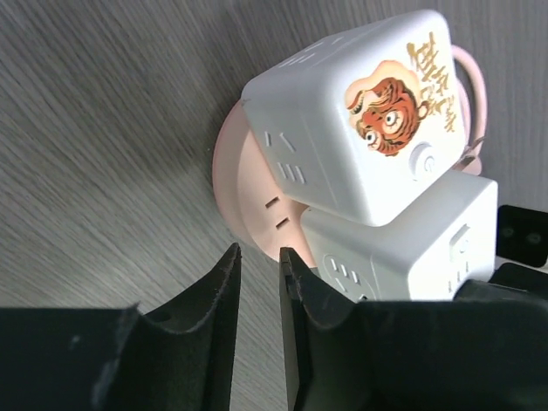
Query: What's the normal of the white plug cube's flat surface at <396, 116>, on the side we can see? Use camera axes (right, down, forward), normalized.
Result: x=0.44, y=0.29, z=-0.85
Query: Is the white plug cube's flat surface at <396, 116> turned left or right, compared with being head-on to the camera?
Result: Right.
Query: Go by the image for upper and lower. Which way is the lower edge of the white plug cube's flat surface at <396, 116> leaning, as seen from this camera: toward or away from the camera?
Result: Away.
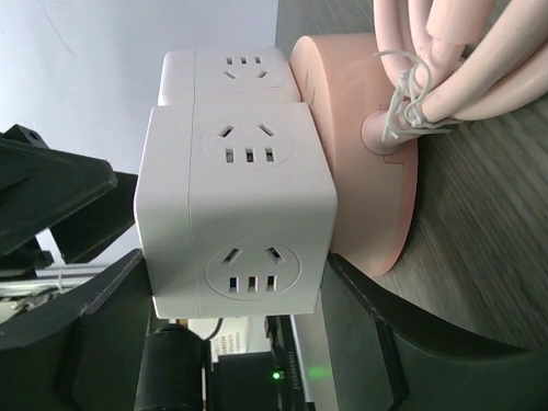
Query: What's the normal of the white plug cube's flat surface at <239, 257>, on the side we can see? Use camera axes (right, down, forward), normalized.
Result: x=0.12, y=0.61, z=-0.78
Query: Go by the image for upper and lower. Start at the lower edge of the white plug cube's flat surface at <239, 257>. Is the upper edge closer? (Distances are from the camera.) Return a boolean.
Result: True
